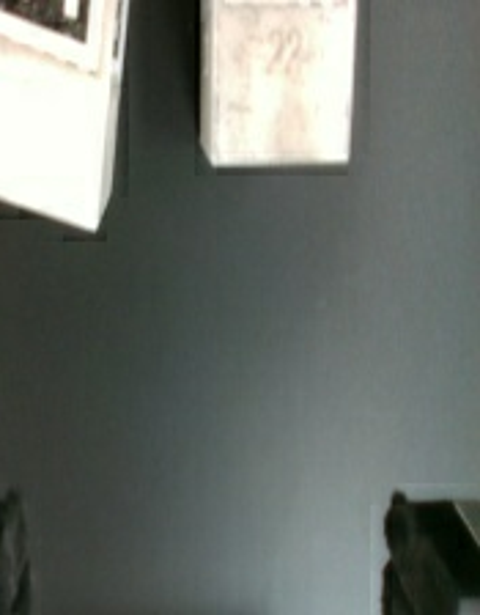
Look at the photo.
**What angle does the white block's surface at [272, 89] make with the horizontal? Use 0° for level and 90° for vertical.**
2°.

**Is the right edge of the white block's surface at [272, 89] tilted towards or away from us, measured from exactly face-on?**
Away.

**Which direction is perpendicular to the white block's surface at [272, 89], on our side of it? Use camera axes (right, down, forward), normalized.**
[0.16, 0.26, -0.95]

